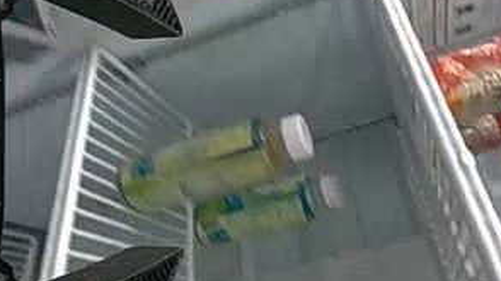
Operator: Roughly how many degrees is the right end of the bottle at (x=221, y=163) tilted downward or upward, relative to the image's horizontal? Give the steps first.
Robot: Ends: right (x=311, y=136); left (x=121, y=192)
Result: 17 deg upward
